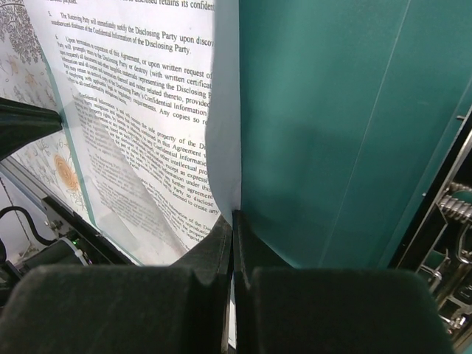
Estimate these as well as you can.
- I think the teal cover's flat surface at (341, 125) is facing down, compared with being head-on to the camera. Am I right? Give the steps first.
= Normal (right, down, forward): x=-0.61, y=0.40, z=-0.69
Result: yes
